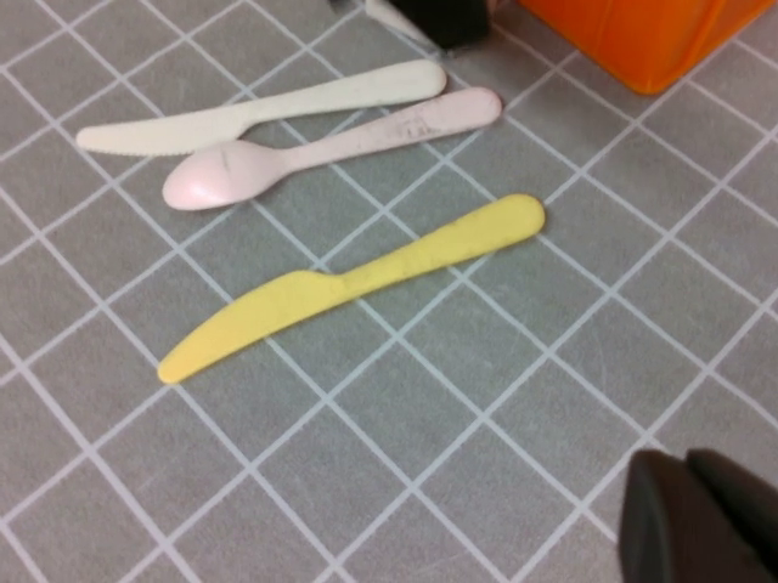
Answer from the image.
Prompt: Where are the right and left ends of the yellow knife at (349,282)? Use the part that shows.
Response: (543,208) and (151,358)

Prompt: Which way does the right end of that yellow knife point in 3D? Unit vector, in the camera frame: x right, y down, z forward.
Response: x=0.92, y=-0.36, z=0.15

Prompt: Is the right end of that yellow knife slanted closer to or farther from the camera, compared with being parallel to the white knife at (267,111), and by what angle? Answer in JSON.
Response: {"direction": "farther", "degrees": 4}

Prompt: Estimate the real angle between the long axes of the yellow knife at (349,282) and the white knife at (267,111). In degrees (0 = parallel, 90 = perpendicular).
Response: 7 degrees

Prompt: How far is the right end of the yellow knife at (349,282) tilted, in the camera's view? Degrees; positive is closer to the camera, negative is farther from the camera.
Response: -6

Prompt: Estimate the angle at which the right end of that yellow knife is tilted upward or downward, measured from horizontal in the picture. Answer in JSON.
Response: {"direction": "up", "degrees": 21}

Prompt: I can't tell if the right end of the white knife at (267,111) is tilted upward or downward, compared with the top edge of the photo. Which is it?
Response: Up

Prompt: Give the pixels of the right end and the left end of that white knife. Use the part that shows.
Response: (444,69) and (81,154)

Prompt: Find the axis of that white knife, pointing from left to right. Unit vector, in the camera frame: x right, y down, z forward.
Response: x=0.96, y=-0.25, z=0.09

